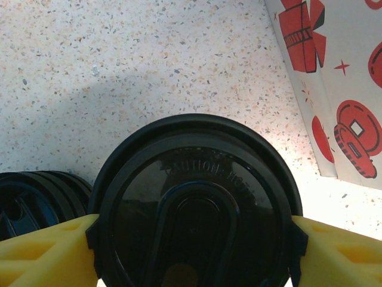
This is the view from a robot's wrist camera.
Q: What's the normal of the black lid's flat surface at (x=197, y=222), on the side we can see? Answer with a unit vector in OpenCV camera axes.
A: [-0.01, 0.03, -1.00]
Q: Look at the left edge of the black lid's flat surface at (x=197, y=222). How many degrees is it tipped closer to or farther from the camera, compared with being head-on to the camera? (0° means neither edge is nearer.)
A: 1 degree closer to the camera
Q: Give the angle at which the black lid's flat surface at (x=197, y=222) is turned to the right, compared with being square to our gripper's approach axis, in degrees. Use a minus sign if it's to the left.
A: 1
